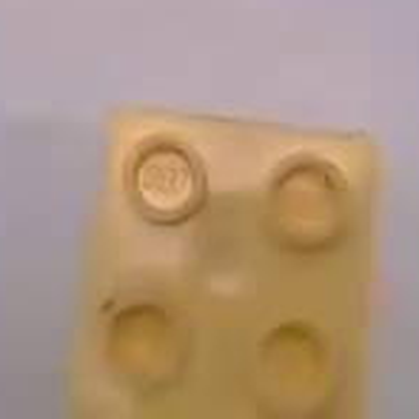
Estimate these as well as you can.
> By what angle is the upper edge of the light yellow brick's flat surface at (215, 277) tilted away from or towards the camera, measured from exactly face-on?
6 degrees towards the camera
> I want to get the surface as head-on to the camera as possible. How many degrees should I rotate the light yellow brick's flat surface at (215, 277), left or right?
turn it 1 degree right
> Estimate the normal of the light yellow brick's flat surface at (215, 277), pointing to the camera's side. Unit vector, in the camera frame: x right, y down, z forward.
x=-0.03, y=0.05, z=-1.00
